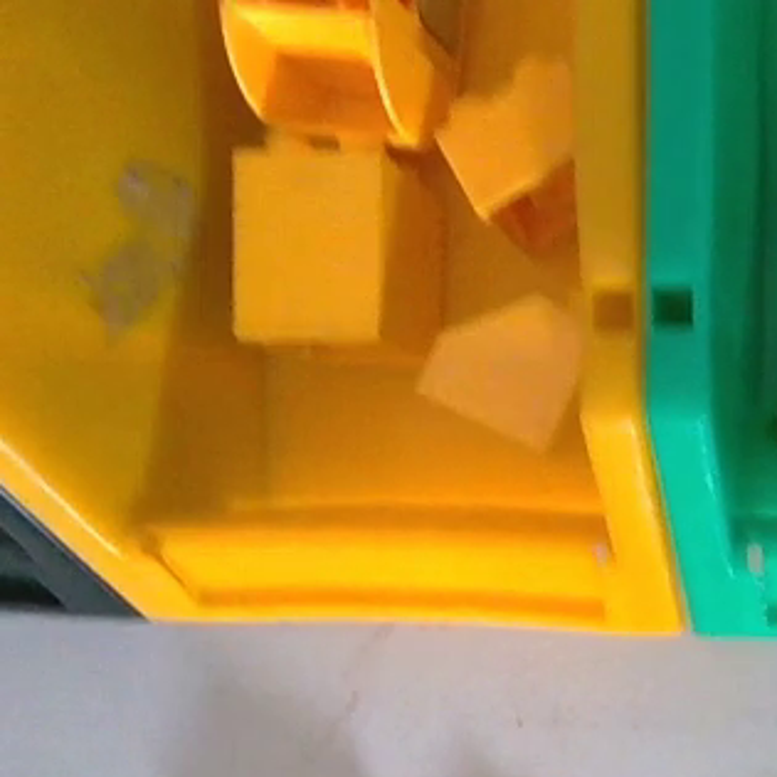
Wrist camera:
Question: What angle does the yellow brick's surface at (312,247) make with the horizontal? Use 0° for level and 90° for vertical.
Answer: 4°

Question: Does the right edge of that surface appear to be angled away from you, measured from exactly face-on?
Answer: no

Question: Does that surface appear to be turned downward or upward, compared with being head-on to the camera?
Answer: up

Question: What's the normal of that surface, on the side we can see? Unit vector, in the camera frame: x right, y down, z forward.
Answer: [-0.41, -0.13, -0.90]

